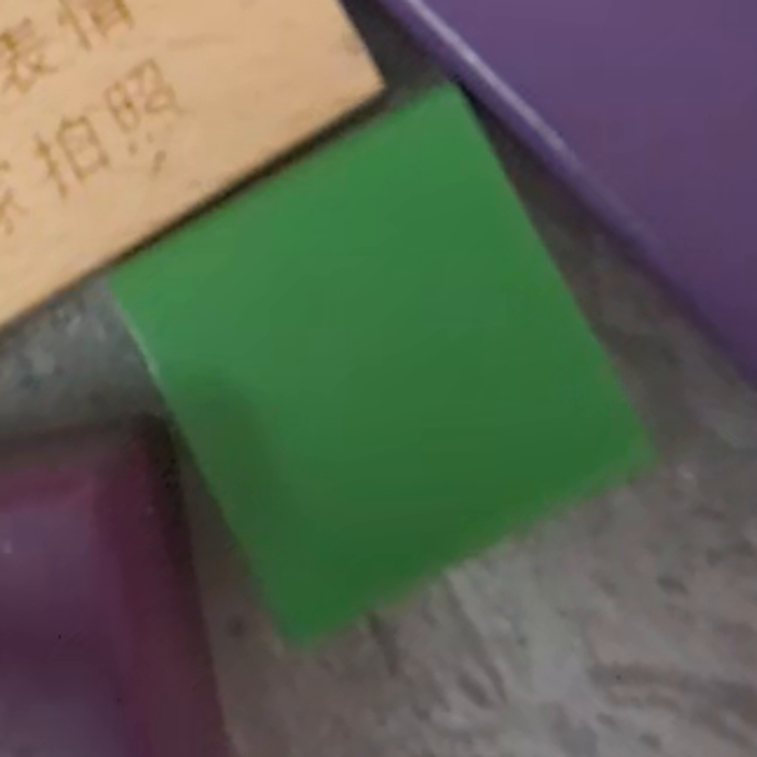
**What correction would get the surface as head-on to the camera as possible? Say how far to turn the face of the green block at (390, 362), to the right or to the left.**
Turn it 1° right

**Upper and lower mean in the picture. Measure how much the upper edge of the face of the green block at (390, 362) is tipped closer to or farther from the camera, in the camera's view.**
6° closer

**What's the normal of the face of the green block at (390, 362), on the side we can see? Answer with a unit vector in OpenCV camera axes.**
[-0.02, 0.11, -0.99]

